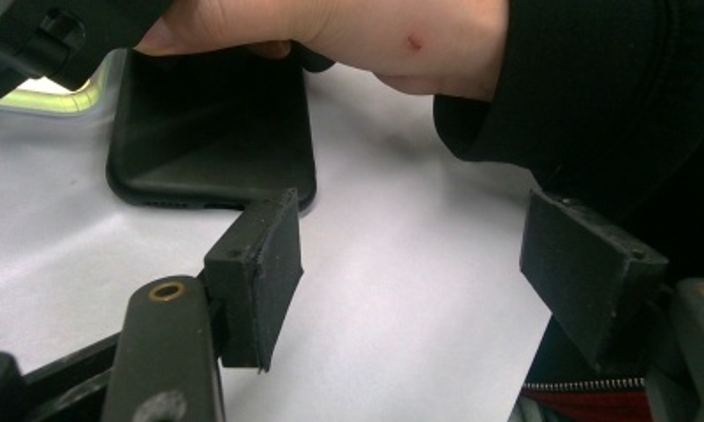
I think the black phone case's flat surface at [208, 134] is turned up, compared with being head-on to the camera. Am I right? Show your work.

Normal (right, down, forward): [0.37, -0.44, -0.82]
Result: Yes.

